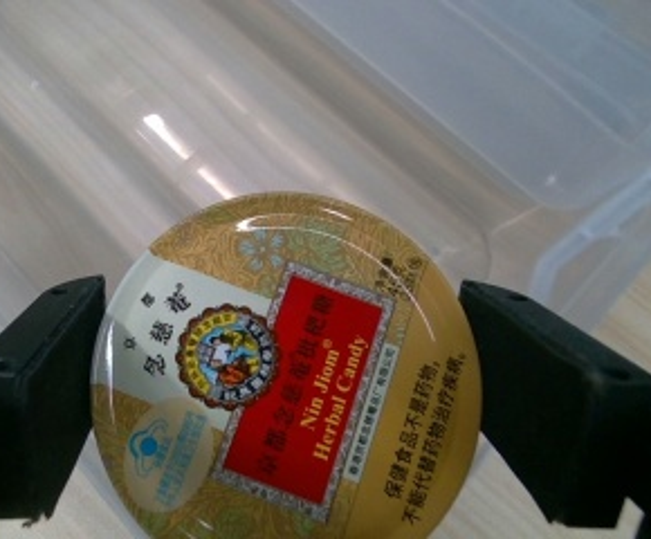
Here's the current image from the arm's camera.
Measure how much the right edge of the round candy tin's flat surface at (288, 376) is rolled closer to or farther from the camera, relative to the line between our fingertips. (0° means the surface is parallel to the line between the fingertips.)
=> 1 degree farther.
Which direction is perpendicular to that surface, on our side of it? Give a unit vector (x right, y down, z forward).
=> x=0.21, y=-0.18, z=-0.96
